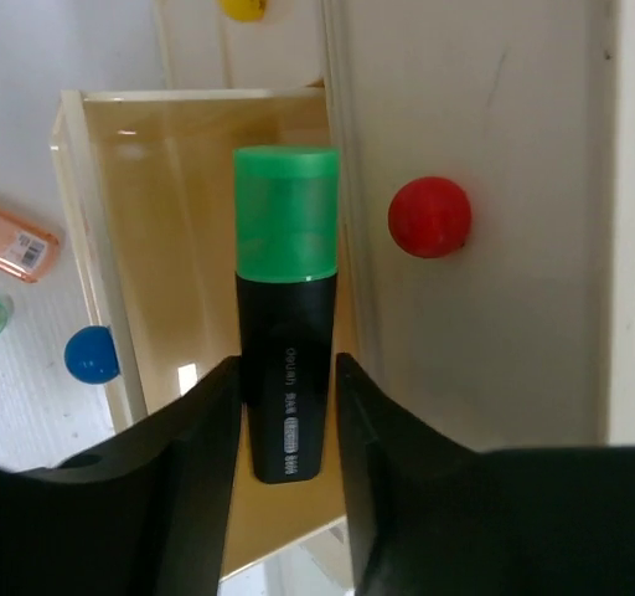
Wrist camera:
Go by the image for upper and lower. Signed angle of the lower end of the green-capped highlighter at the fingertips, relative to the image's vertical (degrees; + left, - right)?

0

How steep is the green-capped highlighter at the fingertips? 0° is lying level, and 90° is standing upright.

13°

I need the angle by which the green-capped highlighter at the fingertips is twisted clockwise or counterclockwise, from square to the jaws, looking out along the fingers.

Clockwise by 2°

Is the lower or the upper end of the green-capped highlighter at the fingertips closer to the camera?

The upper end

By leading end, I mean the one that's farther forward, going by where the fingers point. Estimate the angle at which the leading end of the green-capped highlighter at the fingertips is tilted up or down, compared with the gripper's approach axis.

Up by 64°

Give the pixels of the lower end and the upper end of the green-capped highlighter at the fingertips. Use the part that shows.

(286, 482) and (286, 147)

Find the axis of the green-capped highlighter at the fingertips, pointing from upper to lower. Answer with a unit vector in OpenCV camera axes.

x=-0.03, y=0.91, z=0.40

